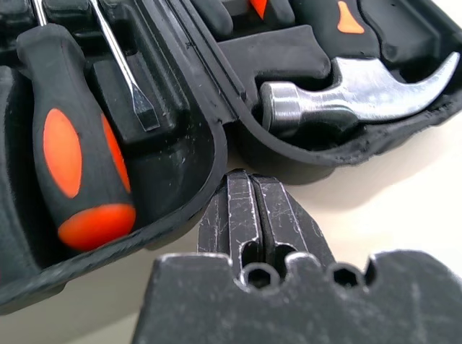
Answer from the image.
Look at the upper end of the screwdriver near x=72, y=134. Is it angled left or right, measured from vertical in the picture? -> left
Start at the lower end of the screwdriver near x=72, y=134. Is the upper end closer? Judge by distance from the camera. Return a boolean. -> false
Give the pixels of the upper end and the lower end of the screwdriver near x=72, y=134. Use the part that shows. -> x=38, y=0 and x=100, y=246
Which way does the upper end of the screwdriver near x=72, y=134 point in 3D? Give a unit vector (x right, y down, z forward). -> (-0.39, -0.86, 0.33)
